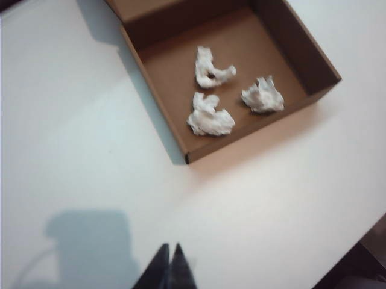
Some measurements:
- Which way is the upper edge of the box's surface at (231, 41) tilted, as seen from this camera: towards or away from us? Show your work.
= Normal (right, down, forward): x=0.00, y=-0.26, z=-0.97
Result: away from us
